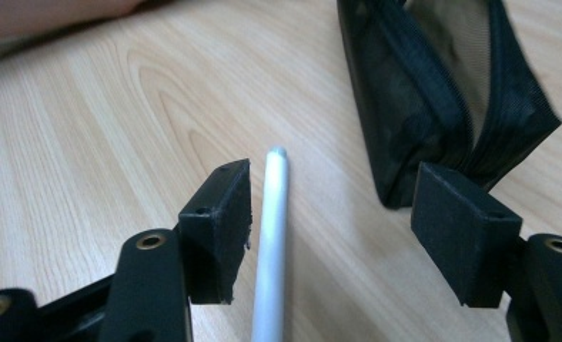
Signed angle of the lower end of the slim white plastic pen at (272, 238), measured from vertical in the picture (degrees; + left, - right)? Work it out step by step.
Ends: lower (267, 341); upper (276, 147)
Result: 3

